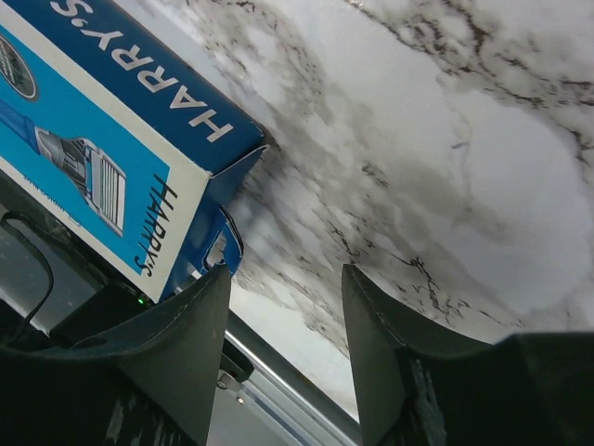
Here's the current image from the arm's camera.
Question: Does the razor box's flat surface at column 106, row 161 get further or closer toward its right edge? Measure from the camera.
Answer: closer

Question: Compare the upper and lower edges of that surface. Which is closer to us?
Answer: upper

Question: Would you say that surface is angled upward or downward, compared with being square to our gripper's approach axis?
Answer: up

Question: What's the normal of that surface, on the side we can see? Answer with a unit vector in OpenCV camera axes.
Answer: [-0.48, 0.54, -0.69]

